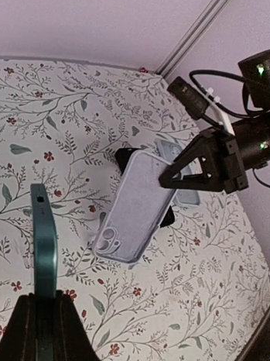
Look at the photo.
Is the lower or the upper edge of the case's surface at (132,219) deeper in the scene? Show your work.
Normal (right, down, forward): x=0.36, y=0.25, z=-0.90
Result: the lower edge
